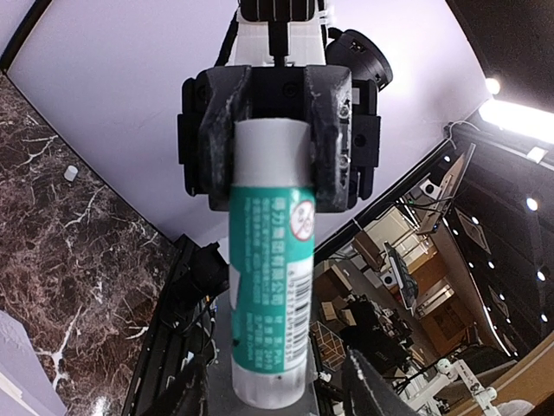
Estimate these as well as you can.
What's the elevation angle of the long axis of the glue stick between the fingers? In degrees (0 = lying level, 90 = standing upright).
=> 41 degrees.
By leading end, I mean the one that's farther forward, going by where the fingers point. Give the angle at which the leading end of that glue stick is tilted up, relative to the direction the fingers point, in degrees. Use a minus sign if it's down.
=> 74
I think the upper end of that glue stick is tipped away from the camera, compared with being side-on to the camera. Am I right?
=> No.
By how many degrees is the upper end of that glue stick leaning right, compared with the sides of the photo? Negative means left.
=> 0
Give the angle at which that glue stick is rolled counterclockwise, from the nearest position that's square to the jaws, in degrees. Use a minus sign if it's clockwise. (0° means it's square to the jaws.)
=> -1
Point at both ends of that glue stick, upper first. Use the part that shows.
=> 271,118 and 270,408
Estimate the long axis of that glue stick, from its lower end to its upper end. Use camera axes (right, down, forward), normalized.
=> x=0.01, y=-0.99, z=-0.13
